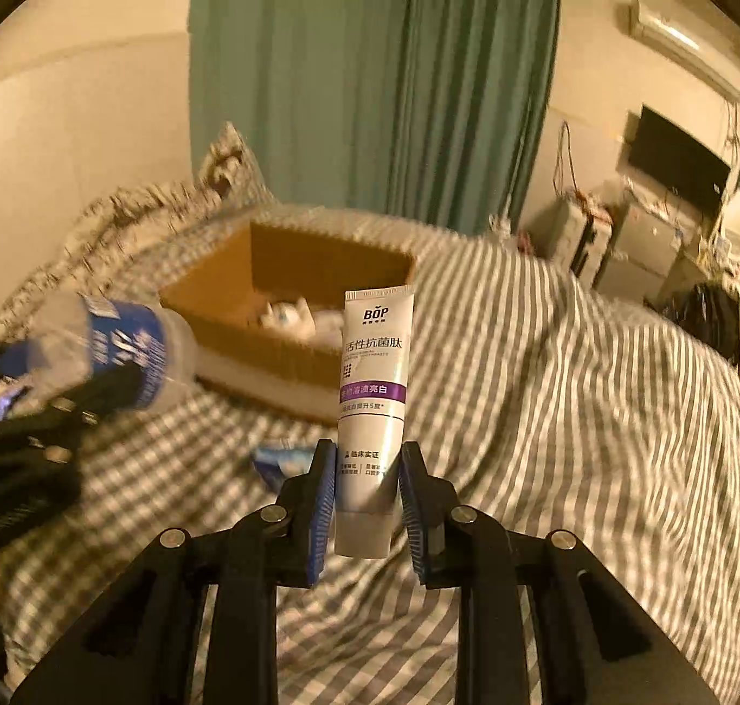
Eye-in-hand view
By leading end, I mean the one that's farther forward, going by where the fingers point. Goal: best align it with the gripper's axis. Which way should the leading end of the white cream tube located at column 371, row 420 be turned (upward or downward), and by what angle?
turn it downward by 60 degrees

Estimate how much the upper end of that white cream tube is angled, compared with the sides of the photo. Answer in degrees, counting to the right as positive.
5

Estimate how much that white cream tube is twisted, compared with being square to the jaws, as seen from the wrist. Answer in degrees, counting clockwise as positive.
6

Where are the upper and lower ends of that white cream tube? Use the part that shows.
column 382, row 282 and column 359, row 557

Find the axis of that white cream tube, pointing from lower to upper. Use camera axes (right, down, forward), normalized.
x=0.08, y=-0.95, z=0.30

